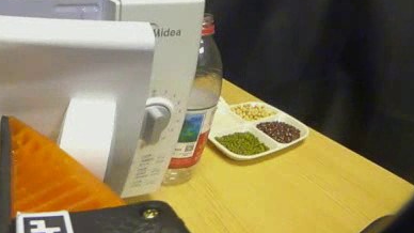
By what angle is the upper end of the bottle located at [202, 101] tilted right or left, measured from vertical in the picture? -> 11 degrees right
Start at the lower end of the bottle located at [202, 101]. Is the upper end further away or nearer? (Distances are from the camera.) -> nearer
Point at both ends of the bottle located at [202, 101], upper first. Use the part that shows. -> [213, 13] and [179, 186]
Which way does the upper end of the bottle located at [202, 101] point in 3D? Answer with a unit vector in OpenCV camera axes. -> [0.14, -0.91, -0.38]
